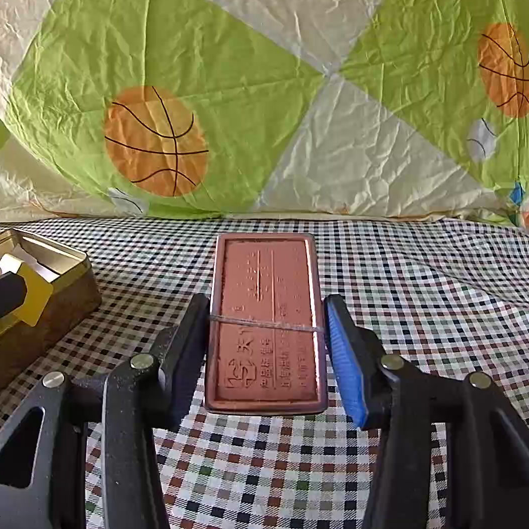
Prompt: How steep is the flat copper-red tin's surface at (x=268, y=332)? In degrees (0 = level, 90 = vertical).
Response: 29 deg.

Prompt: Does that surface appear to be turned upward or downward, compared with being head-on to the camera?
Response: Up.

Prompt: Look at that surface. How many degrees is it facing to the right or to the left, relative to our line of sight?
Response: 0 deg.

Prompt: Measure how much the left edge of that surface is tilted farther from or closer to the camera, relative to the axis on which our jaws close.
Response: 1 deg farther.

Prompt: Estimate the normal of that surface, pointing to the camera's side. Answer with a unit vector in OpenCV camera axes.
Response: x=-0.01, y=-0.50, z=-0.87

